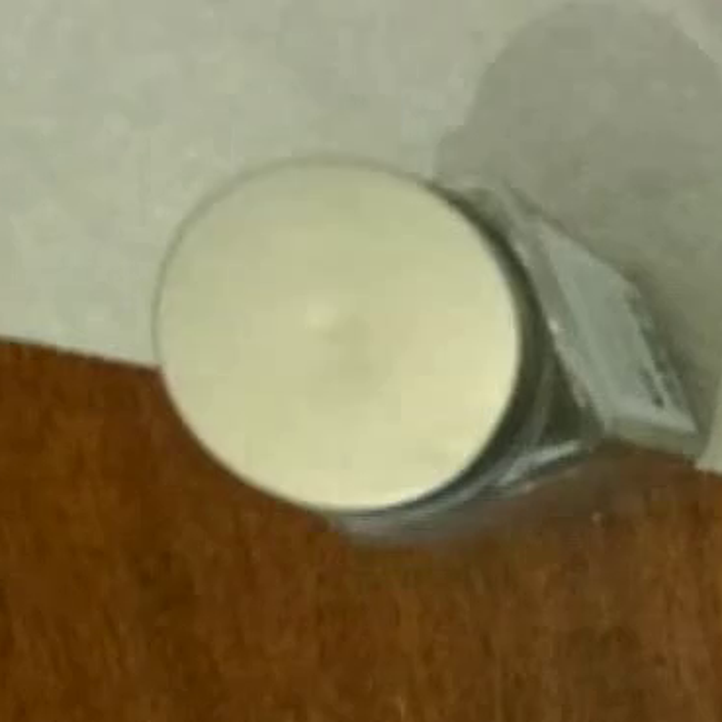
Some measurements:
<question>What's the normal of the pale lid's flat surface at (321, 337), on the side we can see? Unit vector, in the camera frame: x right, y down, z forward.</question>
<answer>x=-0.31, y=-0.13, z=-0.94</answer>
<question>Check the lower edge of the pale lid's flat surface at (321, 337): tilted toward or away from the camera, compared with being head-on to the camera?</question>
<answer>toward</answer>
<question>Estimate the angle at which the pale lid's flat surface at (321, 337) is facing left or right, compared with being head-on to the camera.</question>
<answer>19° left</answer>
